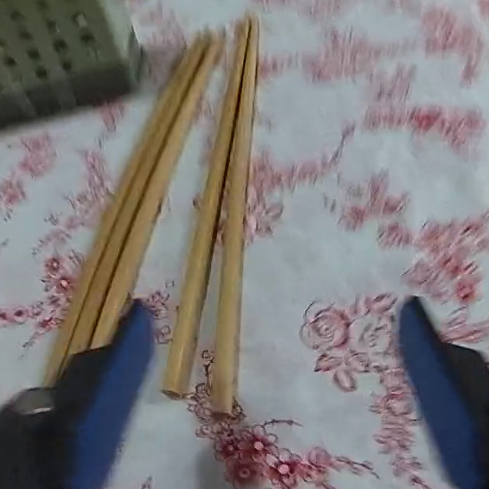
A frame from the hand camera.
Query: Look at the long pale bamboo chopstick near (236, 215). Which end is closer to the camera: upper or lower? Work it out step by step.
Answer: Ends: upper (255, 17); lower (221, 414)
Axis, lower to upper (right, down, forward): [0.05, -0.80, 0.60]
Result: the lower end
